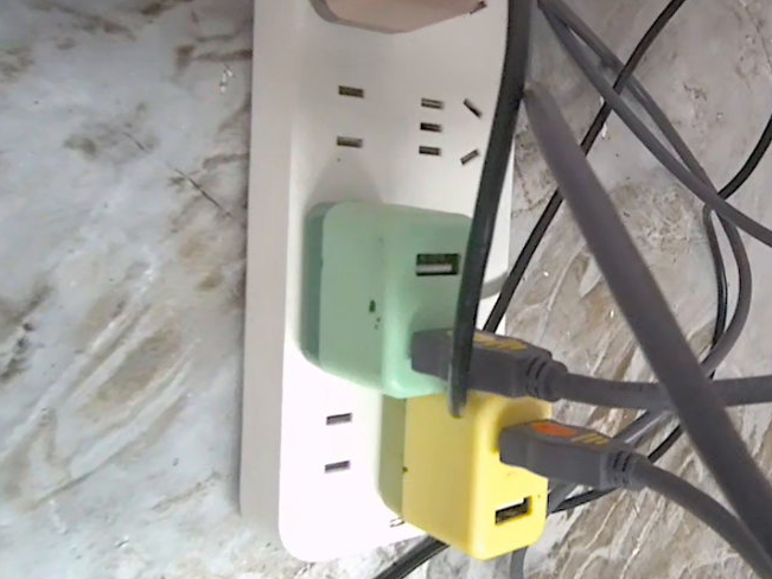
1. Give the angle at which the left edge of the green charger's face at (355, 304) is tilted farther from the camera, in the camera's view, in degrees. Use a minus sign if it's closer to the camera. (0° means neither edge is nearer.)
60
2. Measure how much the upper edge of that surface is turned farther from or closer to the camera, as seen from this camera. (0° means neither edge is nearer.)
3 degrees closer to the camera
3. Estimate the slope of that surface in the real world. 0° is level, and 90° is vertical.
87 degrees
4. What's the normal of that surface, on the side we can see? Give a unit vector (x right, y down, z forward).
(-0.84, 0.02, -0.54)
